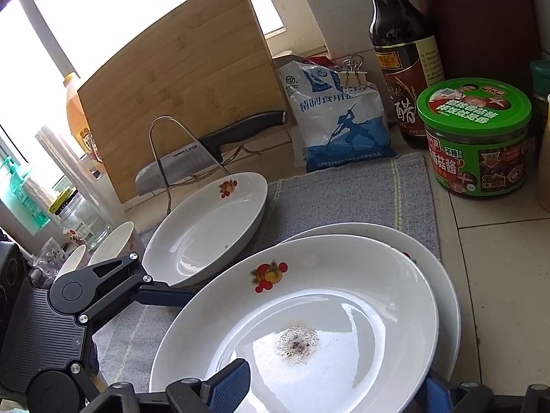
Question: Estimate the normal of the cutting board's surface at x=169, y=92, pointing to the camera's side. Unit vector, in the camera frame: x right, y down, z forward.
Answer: (-0.30, 0.35, -0.89)

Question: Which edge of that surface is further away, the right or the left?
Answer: Left.

